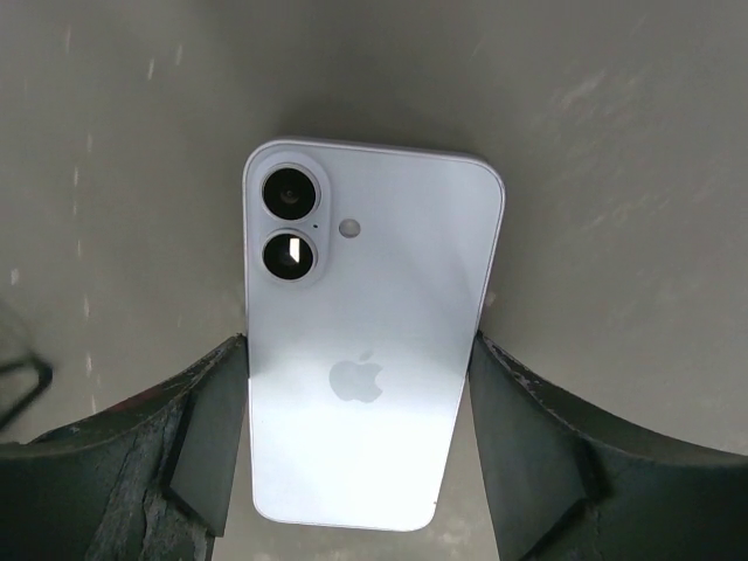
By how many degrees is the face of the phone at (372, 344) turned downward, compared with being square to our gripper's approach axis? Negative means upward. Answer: -24
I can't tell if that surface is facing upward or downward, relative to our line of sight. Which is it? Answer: Down
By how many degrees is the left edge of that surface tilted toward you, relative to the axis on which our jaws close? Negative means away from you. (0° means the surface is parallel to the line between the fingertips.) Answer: -1
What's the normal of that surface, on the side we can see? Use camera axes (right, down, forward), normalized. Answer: x=-0.01, y=0.43, z=-0.90
